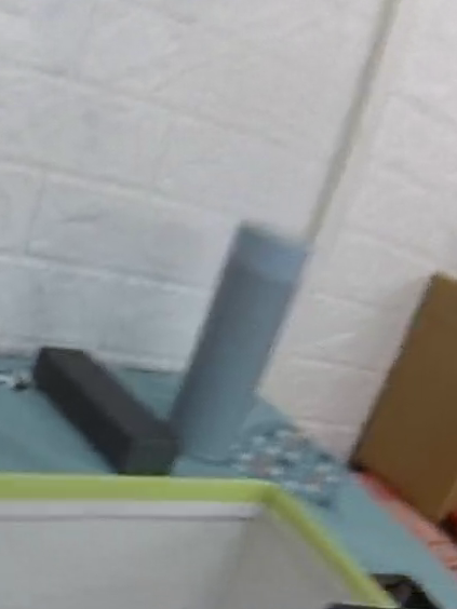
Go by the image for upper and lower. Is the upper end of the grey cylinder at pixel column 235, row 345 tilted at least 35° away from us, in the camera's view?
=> no
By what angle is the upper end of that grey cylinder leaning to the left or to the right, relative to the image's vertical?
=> 20° right
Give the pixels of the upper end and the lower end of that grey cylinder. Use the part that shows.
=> column 274, row 234 and column 193, row 457
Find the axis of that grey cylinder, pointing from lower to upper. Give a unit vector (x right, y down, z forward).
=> x=0.33, y=-0.92, z=-0.22
